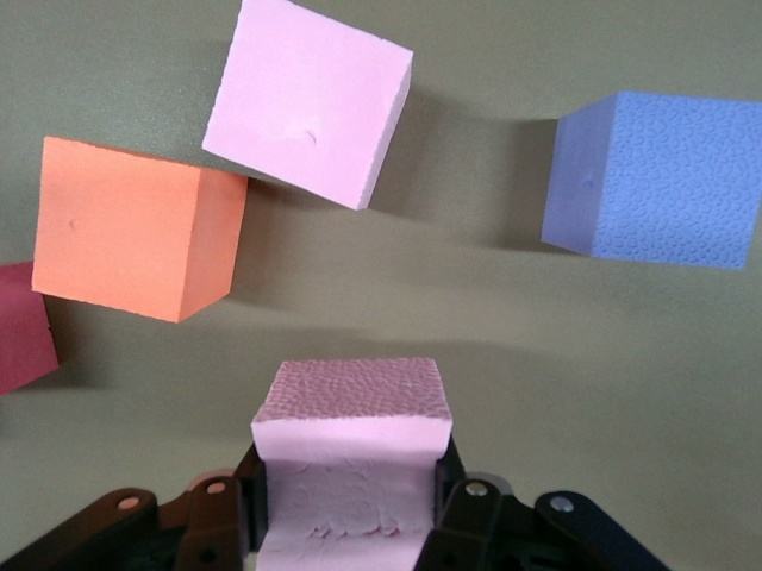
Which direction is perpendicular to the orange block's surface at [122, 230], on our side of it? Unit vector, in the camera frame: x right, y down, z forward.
[-0.02, 0.17, -0.98]
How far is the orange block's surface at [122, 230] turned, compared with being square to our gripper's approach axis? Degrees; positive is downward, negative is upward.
5
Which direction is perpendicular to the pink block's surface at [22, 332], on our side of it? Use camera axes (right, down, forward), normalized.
[0.99, -0.08, -0.07]
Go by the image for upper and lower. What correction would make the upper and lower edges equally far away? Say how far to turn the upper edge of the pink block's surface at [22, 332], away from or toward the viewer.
Turn it toward the viewer by 4°.
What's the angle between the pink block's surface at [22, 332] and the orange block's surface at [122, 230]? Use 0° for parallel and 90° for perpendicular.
88°.
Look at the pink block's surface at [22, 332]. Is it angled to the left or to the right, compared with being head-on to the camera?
To the right.
